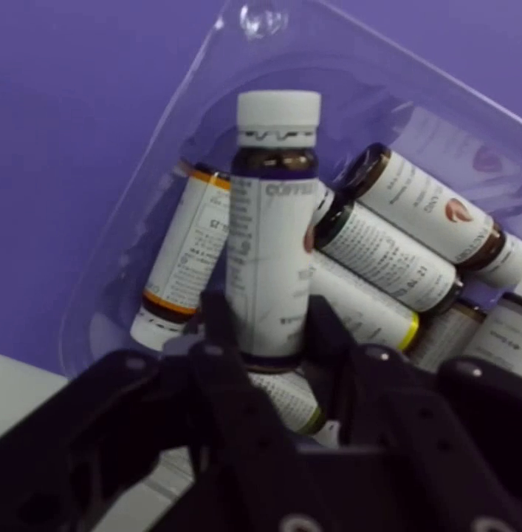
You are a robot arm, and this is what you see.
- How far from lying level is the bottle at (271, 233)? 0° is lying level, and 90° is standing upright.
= 2°.
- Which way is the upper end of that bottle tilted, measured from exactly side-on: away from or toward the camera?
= Toward.
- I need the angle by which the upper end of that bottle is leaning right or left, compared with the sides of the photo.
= Right by 3°.
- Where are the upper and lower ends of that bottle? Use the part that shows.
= (279, 90) and (264, 371)
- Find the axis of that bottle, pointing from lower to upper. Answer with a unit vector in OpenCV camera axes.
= x=0.05, y=-0.98, z=-0.21
